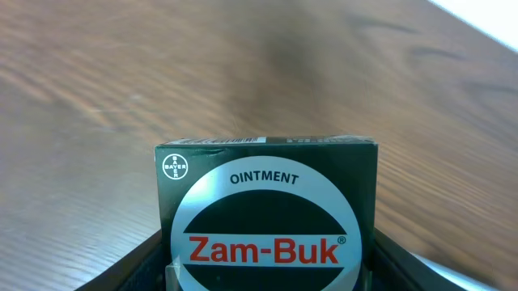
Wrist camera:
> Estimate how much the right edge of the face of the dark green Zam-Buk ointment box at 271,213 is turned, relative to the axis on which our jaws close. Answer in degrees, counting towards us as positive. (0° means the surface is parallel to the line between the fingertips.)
4
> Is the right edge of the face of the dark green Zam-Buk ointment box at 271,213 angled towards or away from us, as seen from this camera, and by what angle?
1° towards us
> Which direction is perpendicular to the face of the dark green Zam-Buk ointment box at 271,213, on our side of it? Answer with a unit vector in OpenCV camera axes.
x=-0.07, y=0.07, z=-1.00
